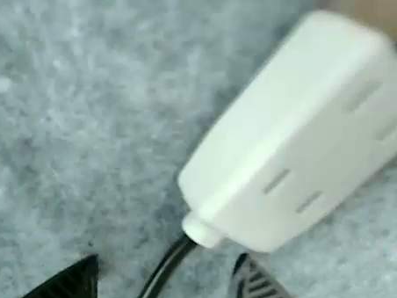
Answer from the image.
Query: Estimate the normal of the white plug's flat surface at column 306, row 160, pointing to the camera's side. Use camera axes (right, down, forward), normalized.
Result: [0.30, 0.49, -0.82]
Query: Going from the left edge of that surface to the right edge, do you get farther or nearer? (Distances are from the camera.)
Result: Farther
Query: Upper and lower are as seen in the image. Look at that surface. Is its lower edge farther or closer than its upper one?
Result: Farther
